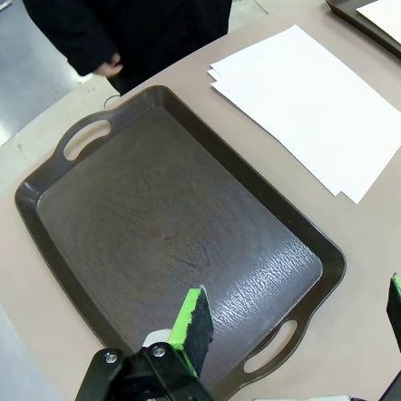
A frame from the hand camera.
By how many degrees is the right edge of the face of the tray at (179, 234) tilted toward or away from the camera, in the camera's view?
Toward by 6°.
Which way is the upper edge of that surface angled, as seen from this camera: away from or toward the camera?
Away.
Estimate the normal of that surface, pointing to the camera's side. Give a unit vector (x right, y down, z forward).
x=-0.04, y=-0.38, z=-0.92
